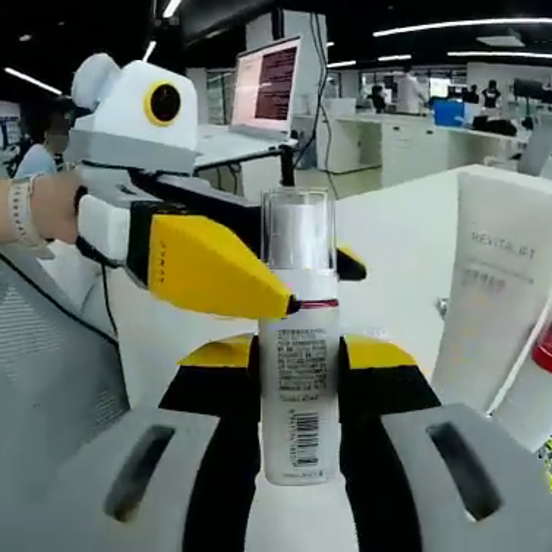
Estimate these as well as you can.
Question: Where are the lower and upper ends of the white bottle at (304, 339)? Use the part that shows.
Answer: (299, 485) and (308, 189)

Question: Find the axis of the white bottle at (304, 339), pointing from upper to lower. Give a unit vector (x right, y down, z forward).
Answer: [-0.03, 1.00, 0.01]

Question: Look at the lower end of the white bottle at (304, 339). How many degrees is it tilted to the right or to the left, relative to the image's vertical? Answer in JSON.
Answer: {"direction": "left", "degrees": 2}

